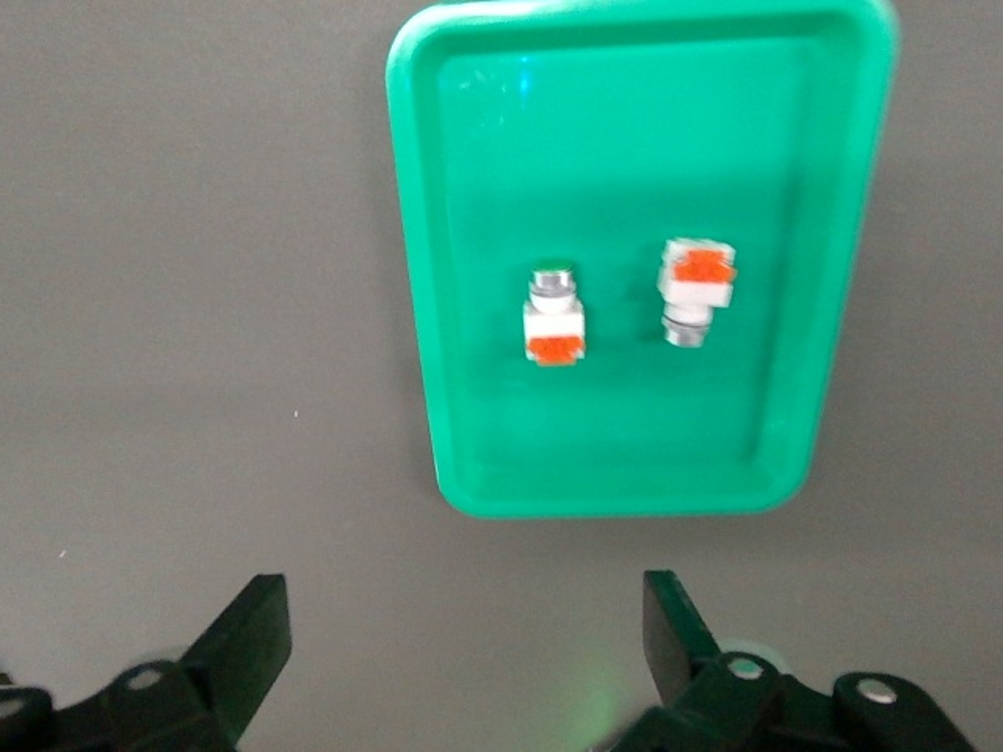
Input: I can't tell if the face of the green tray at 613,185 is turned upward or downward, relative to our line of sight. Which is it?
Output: downward
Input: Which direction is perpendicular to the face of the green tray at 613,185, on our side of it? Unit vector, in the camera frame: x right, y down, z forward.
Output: (-0.05, 0.45, -0.89)
